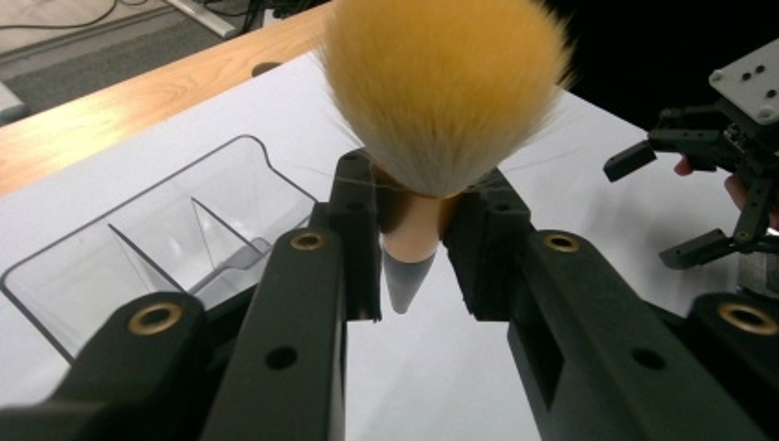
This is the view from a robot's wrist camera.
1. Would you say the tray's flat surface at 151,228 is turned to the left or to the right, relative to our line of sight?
to the right
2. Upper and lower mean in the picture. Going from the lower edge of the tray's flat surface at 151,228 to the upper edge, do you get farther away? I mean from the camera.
no
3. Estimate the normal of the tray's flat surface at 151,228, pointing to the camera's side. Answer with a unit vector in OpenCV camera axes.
(0.81, 0.52, -0.25)
